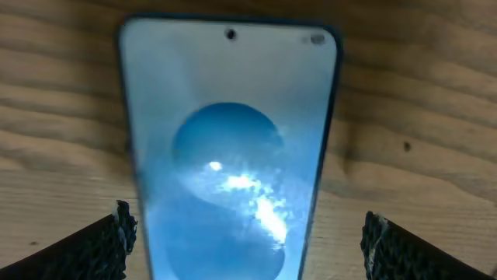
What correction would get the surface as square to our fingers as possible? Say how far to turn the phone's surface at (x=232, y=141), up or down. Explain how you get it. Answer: Normal (right, down, forward): [0.03, 0.37, -0.93]
Fingers: [0.01, -0.44, 0.90]
Result: turn it down by 4°
